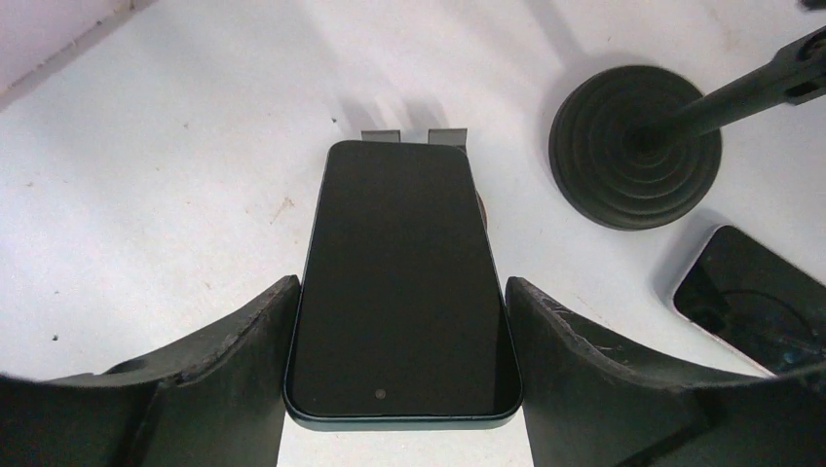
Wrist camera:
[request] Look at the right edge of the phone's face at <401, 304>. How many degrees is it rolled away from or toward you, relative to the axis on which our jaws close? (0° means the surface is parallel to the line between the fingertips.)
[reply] away by 5 degrees
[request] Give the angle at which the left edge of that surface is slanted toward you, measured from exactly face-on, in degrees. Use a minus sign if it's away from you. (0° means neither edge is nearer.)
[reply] 4
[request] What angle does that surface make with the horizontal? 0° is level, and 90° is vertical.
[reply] 45 degrees
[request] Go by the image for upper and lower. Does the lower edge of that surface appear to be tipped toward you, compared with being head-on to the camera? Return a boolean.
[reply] true
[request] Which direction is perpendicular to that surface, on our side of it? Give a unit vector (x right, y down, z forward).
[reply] x=0.08, y=-0.72, z=-0.69
